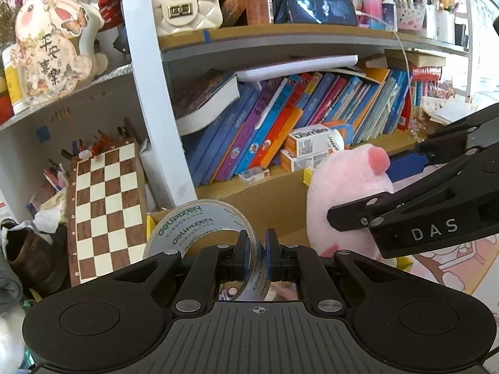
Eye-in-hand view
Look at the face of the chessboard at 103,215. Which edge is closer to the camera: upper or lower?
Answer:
The lower edge.
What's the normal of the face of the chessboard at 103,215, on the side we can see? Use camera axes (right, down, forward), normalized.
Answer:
[0.03, -0.48, -0.88]
